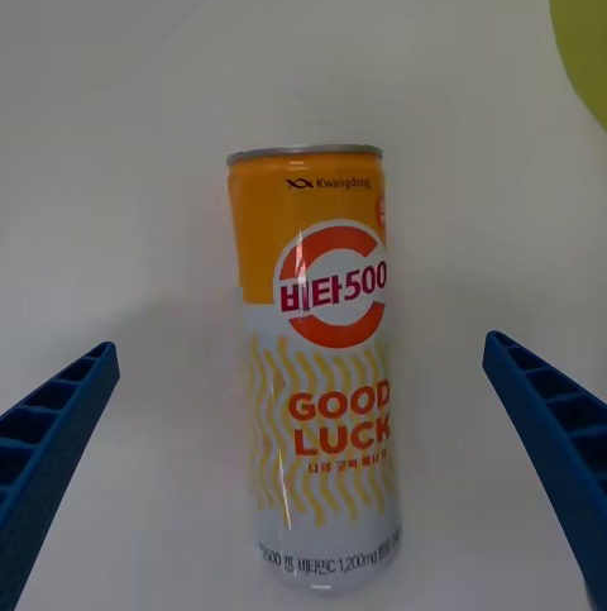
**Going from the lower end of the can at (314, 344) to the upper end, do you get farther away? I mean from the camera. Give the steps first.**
Ends: upper (310, 145); lower (319, 591)
Axis, lower to upper (right, down, forward): (-0.02, -0.98, -0.21)
Result: no

